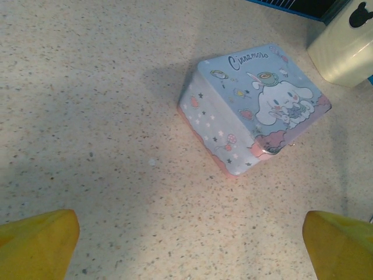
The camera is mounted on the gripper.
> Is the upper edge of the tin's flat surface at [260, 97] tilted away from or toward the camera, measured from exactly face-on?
away
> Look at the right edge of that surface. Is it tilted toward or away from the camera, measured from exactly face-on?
away
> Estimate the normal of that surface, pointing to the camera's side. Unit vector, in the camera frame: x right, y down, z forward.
(0.36, -0.48, -0.80)
